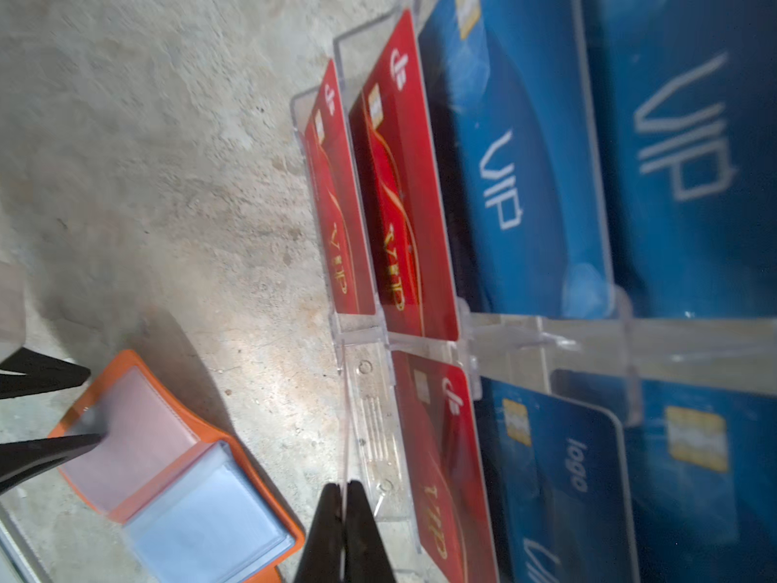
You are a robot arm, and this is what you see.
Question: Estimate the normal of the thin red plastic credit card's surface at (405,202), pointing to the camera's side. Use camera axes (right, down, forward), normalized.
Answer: x=-0.87, y=0.18, z=-0.46

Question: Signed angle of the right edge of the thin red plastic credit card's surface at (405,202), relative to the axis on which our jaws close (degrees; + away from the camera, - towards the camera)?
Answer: -69

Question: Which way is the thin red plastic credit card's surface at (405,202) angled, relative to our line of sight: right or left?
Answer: left

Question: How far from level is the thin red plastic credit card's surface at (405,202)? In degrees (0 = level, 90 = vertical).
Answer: 58 degrees

